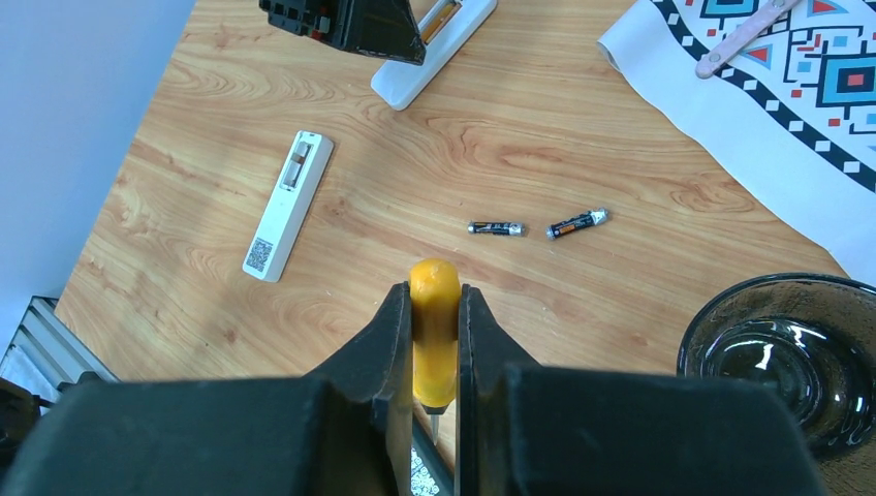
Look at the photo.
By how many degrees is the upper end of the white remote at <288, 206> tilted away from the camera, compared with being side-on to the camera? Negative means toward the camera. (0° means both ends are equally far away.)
5
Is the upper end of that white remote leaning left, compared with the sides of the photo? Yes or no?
No
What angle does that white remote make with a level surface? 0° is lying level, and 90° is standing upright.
1°
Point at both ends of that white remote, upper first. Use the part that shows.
<316, 133> and <260, 279>
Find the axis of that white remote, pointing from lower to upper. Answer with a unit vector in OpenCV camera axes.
(0.32, -0.94, 0.11)
